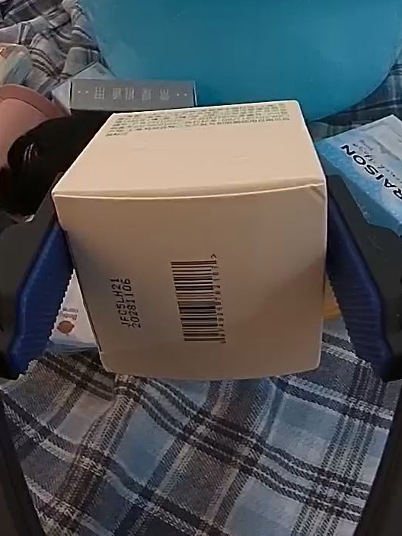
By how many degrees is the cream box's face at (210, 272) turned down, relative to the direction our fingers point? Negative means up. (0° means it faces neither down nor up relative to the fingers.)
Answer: -4
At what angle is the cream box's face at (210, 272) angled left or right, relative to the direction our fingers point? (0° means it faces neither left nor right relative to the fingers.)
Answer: Left by 4 deg.
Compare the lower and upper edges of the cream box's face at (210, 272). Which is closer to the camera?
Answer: The upper edge.
